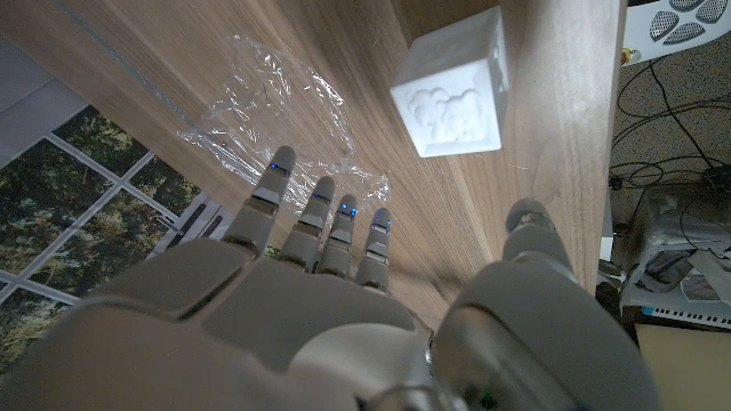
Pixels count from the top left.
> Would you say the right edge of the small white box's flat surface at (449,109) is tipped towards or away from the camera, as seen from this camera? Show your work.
Normal (right, down, forward): (-0.40, 0.76, -0.51)
Result: Towards the camera
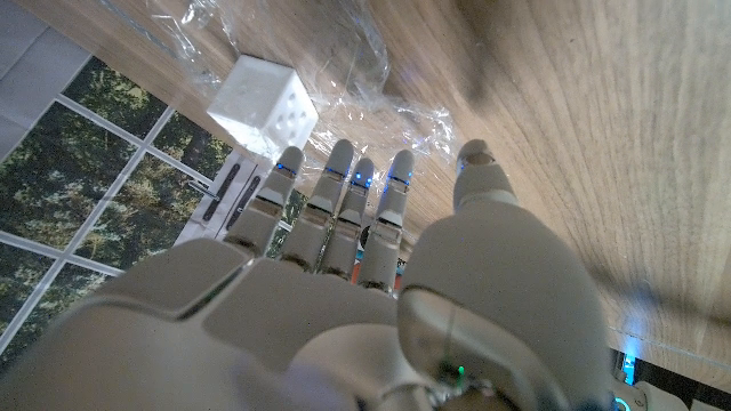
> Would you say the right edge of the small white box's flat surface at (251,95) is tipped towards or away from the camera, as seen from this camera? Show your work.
Normal (right, down, forward): (-0.13, -0.33, -0.94)
Result: Towards the camera
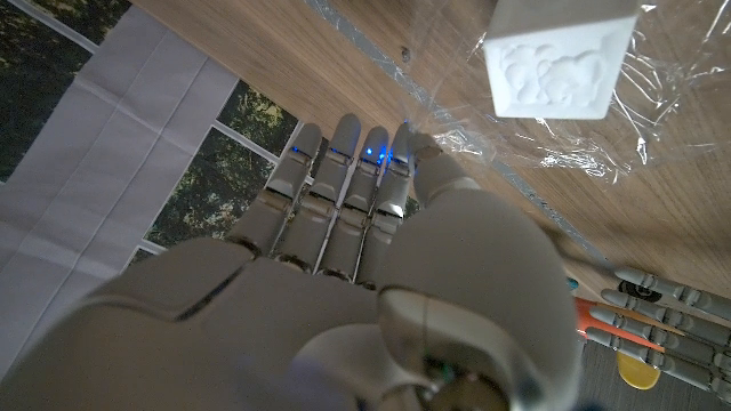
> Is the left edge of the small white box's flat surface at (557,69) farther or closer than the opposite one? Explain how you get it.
Normal (right, down, forward): (-0.45, 0.86, -0.22)
Result: Farther
